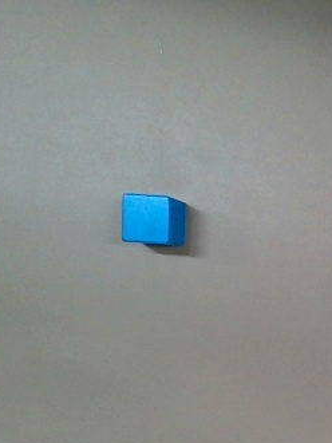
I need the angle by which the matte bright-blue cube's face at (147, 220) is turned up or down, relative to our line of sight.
Up by 3°
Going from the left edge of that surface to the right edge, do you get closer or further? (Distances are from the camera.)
Closer
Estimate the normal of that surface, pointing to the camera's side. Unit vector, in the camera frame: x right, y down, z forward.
(-0.32, -0.05, -0.95)
